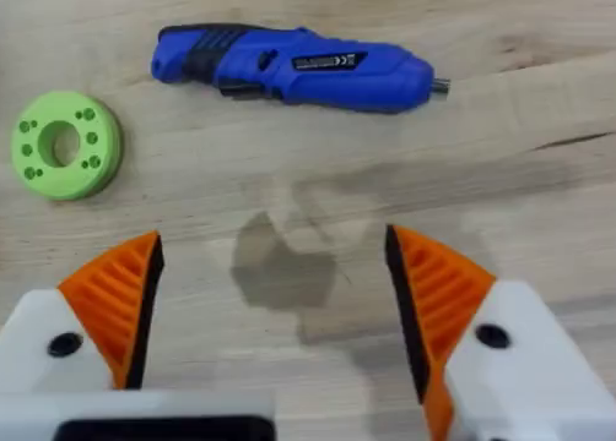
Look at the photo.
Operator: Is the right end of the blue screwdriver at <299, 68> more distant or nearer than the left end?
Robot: Nearer.
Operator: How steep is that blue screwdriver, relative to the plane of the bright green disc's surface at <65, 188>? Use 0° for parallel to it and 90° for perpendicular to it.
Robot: 3 degrees.
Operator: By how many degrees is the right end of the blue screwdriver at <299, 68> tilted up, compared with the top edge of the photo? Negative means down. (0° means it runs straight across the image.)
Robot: -8
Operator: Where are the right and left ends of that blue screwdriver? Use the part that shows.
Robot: <449, 89> and <152, 48>
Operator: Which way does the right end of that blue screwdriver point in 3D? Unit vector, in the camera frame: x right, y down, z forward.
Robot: x=0.97, y=0.21, z=-0.12
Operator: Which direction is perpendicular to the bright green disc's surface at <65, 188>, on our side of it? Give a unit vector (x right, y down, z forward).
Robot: x=-0.06, y=-0.01, z=-1.00
